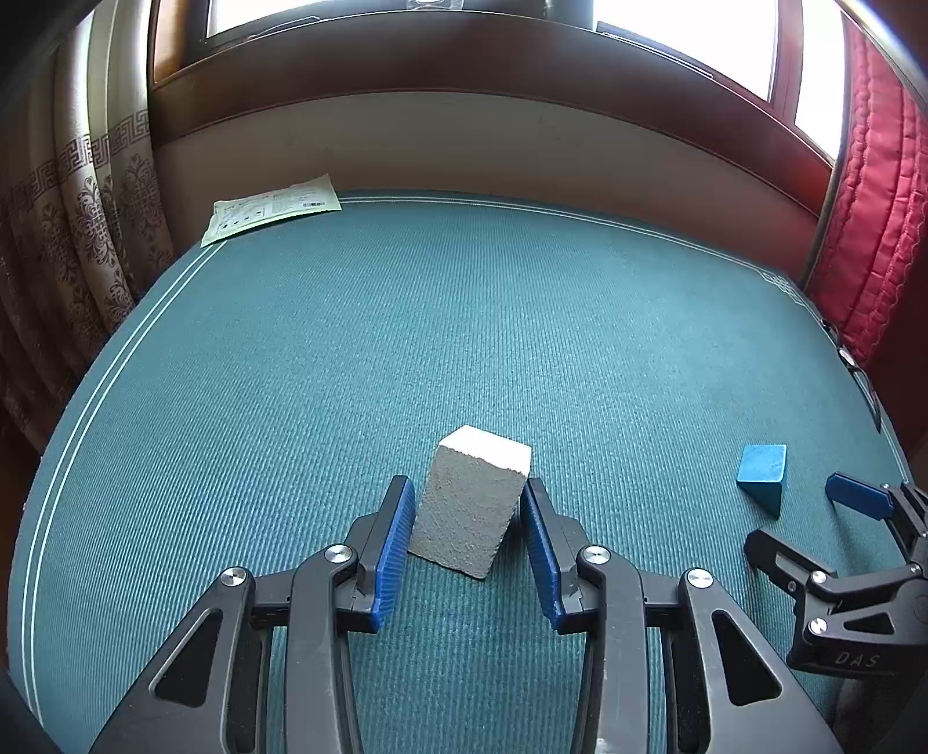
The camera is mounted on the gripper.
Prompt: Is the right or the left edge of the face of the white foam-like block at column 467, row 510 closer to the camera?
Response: right

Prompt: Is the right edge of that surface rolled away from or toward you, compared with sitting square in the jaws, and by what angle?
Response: 14° toward

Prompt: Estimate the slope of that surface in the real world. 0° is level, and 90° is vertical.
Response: 47°

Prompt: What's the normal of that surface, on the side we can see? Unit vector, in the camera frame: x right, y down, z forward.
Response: x=-0.23, y=0.02, z=-0.97

